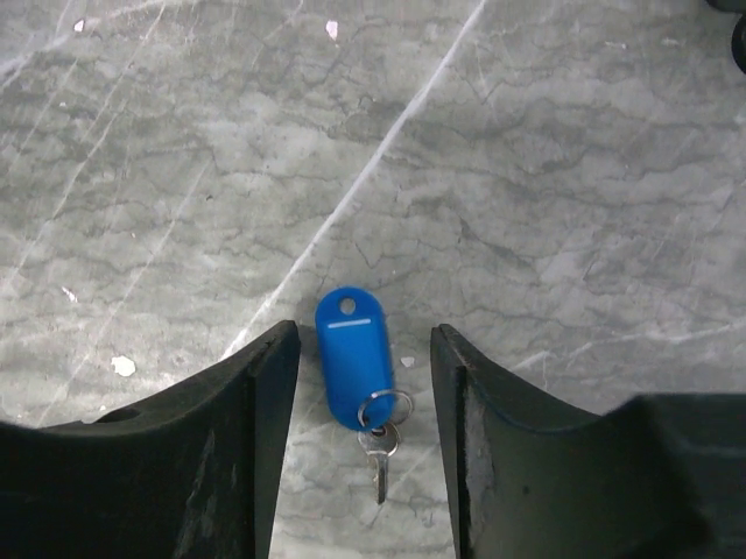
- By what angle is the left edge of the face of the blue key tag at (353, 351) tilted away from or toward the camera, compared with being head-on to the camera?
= away by 5 degrees
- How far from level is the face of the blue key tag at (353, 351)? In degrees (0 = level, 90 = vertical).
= 7 degrees
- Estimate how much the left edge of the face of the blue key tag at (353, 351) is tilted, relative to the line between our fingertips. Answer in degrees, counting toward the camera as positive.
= -1
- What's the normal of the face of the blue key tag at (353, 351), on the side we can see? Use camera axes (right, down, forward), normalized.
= (-0.04, 0.02, -1.00)
